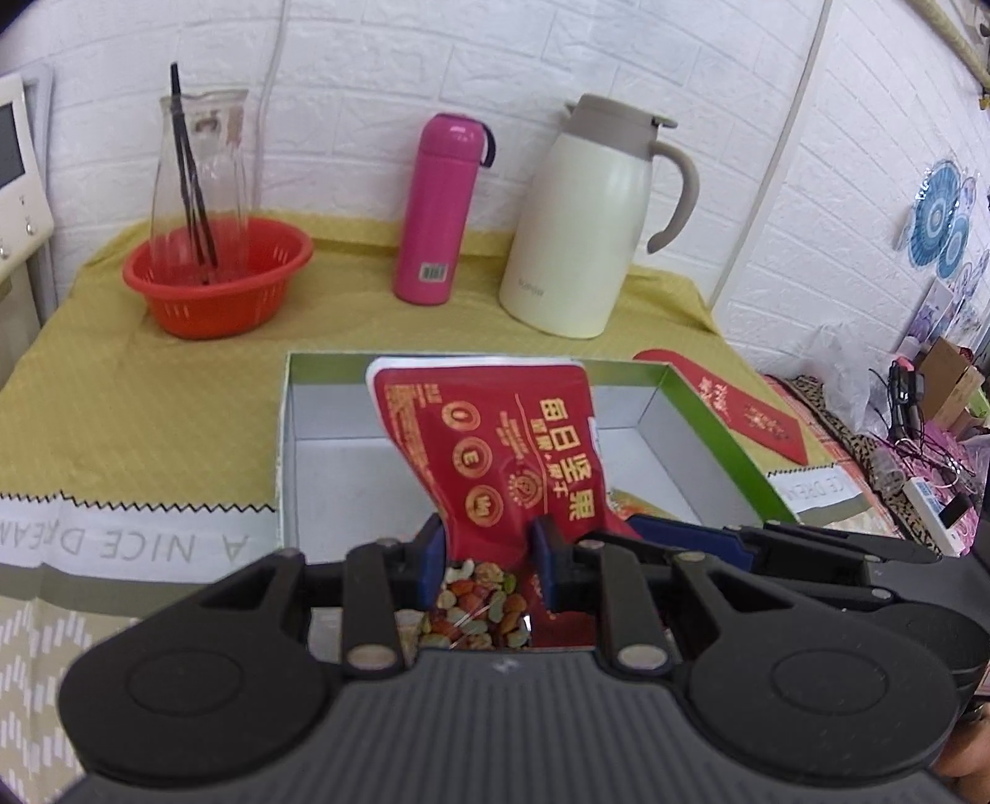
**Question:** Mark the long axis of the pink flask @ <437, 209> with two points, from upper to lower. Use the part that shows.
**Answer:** <462, 116> and <416, 303>

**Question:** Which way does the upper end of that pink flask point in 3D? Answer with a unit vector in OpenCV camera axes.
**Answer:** [0.26, -0.82, -0.52]

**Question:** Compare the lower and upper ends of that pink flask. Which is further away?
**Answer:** Lower.

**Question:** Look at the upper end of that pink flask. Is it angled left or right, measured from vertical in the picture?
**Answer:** Right.

